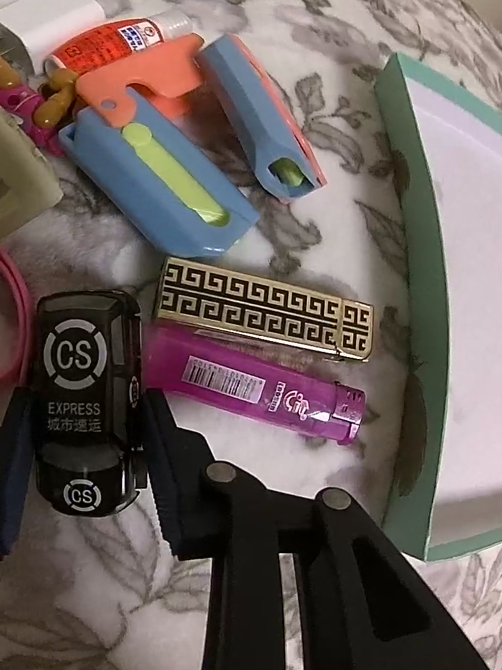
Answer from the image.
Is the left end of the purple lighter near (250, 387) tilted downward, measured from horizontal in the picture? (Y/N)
N
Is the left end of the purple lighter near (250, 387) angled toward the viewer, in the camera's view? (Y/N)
Y
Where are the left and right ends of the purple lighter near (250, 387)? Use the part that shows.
(139, 348) and (360, 423)
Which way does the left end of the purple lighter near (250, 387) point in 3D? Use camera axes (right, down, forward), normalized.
(-0.91, -0.32, -0.27)
